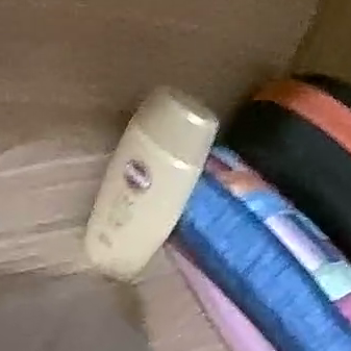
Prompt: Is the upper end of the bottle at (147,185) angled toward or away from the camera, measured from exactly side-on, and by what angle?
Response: 27° toward

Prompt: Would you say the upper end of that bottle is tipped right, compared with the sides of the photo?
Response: yes

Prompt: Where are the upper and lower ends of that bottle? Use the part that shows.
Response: (185,95) and (105,274)

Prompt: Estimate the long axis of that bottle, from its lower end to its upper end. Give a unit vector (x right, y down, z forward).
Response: (0.40, -0.82, -0.41)

